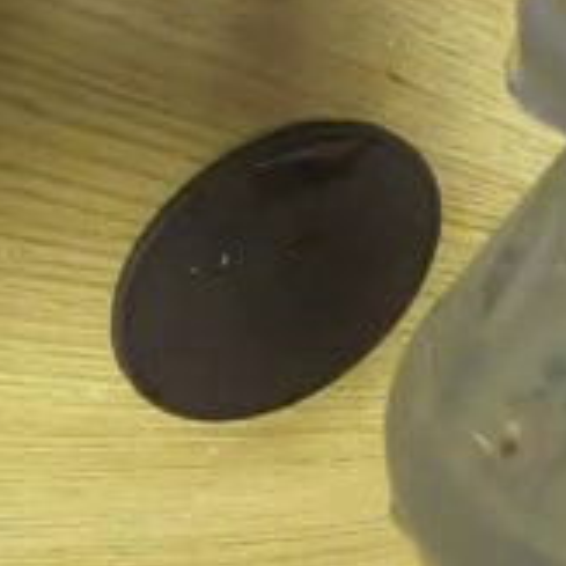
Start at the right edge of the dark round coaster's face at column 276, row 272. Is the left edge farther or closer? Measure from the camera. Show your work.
Normal (right, down, forward): (0.53, 0.56, -0.64)
Result: Closer

